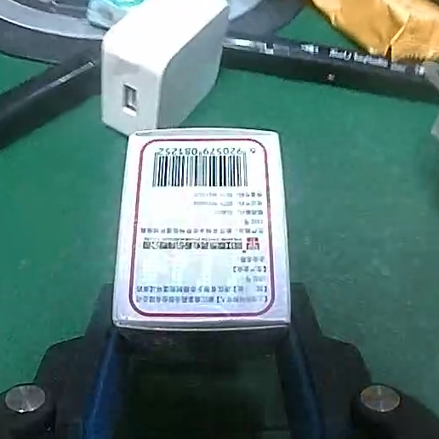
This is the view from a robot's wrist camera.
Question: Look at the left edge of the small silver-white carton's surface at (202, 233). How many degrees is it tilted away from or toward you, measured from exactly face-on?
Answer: Toward by 4 degrees

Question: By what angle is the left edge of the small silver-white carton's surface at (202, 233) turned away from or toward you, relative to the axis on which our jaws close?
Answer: Toward by 2 degrees

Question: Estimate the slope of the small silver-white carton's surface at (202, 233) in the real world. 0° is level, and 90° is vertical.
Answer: 9 degrees

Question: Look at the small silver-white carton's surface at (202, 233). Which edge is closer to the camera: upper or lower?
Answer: Lower

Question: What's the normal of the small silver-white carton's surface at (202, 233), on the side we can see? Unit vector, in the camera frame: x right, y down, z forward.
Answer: x=0.09, y=-0.43, z=-0.90

